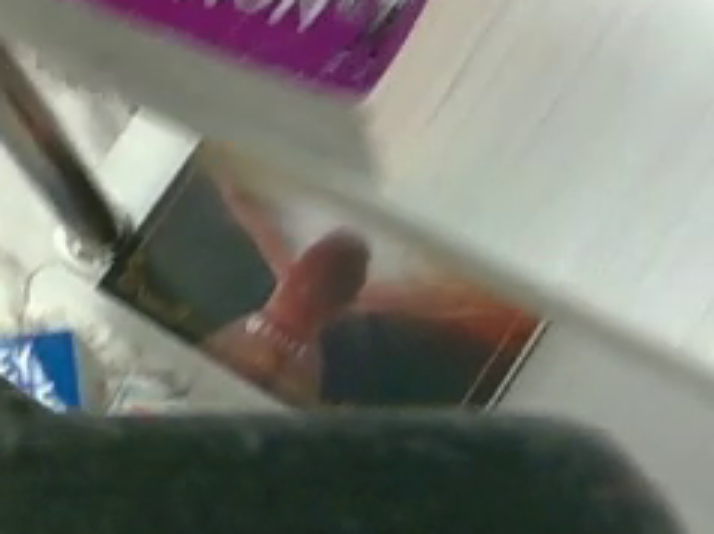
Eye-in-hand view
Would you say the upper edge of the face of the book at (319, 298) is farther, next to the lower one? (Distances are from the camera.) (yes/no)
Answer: Yes
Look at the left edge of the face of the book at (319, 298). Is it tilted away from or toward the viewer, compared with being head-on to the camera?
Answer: Away from the viewer
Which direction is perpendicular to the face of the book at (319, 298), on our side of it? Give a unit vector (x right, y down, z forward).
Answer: [-0.11, -0.34, -0.93]
